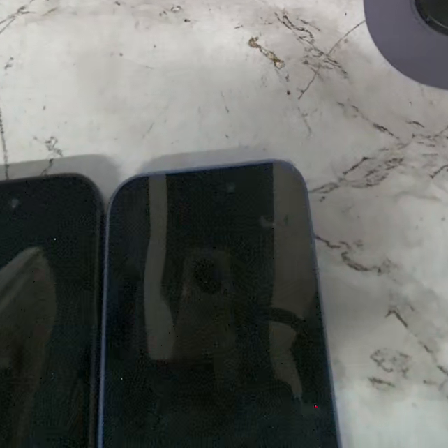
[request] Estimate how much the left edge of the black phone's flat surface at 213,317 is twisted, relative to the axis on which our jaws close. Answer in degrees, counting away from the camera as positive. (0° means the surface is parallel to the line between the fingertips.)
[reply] -8
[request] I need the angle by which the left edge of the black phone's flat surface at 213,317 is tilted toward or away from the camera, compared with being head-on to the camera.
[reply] Toward by 1°.
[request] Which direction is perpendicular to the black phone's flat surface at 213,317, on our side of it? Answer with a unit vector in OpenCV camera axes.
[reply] (0.03, -0.09, -1.00)
